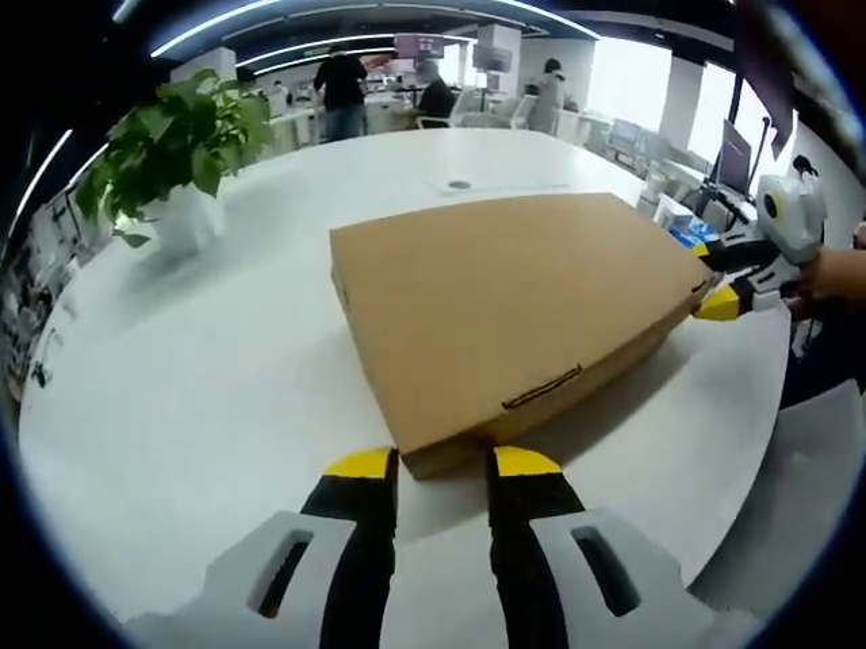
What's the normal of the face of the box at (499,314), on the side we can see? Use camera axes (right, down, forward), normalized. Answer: [0.01, -0.63, -0.78]
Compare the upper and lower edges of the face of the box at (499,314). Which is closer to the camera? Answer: lower
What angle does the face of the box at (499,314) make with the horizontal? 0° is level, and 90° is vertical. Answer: 2°
